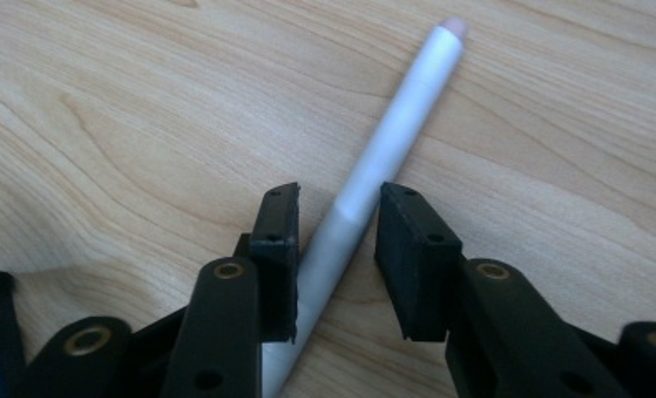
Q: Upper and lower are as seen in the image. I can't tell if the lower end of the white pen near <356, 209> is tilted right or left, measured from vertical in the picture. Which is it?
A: left
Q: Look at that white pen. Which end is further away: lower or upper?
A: the upper end
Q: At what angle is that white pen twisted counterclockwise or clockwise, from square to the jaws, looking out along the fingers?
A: 30° clockwise
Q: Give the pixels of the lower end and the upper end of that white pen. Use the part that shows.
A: <262, 394> and <453, 16>
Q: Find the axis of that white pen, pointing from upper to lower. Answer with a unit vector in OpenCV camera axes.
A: [-0.45, 0.87, -0.17]
